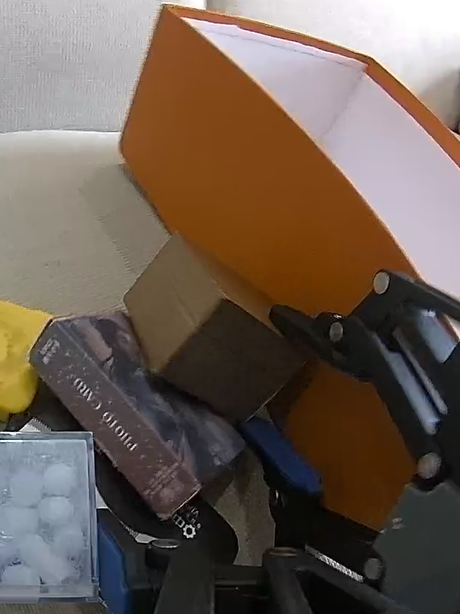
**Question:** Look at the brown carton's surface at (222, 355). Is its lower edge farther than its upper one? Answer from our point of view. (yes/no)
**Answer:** yes

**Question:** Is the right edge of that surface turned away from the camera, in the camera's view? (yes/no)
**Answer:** yes

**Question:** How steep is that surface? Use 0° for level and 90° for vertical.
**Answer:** 69 deg

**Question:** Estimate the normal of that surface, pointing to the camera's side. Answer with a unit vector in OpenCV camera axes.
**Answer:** (0.27, 0.46, -0.84)

